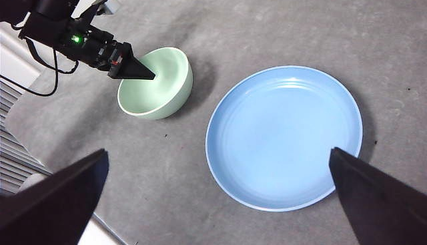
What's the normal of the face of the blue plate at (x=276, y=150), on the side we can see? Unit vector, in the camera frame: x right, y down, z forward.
(-0.38, -0.45, -0.81)
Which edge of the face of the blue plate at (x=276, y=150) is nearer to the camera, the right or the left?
the right edge
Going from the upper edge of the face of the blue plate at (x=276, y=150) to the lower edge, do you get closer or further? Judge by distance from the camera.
closer
